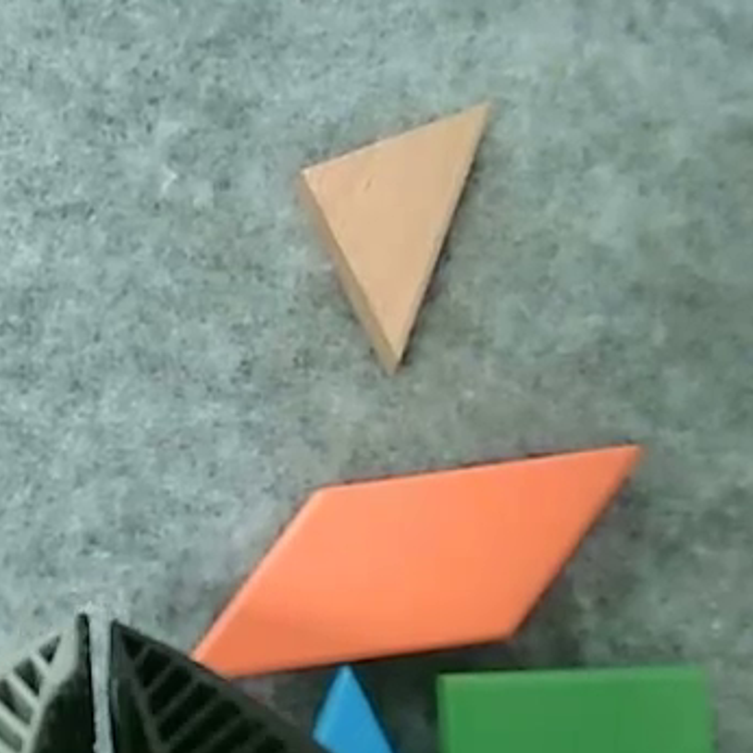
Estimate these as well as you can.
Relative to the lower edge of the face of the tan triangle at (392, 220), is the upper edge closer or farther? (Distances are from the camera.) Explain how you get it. Normal (right, down, forward): (0.12, -0.34, -0.93)
Result: farther
